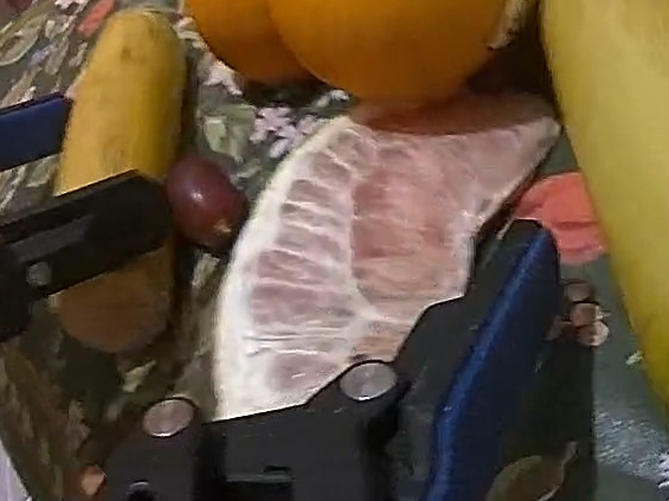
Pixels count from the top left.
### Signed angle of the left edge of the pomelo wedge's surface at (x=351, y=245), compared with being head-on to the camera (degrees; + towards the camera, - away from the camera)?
-7

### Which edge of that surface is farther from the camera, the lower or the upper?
upper

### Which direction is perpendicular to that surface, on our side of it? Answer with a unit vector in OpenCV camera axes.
(-0.12, -0.52, -0.85)

